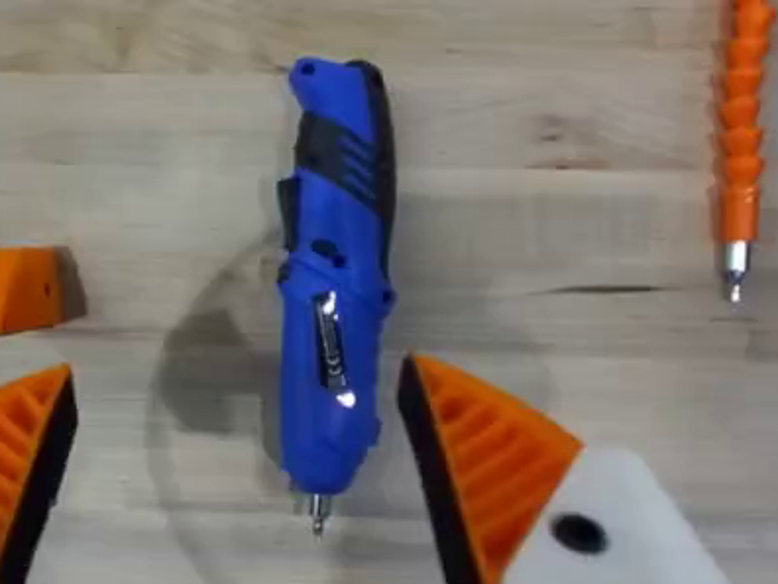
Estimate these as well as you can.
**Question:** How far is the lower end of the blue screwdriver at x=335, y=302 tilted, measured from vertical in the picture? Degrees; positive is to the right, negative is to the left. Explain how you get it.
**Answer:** Ends: lower x=317, y=535; upper x=354, y=58
Result: -4

